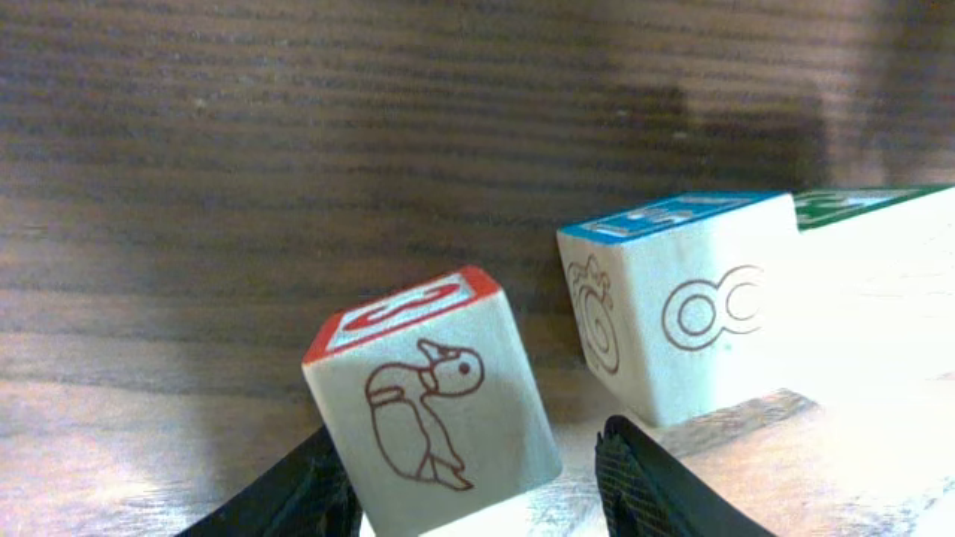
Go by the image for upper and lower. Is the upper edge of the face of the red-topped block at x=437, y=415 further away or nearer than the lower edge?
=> Nearer
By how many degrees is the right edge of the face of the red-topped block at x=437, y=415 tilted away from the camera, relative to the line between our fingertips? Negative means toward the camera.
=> 6
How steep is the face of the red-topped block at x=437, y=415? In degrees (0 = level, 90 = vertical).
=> 4 deg
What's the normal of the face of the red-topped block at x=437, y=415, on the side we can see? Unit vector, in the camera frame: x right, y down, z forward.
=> x=0.11, y=0.17, z=-0.98
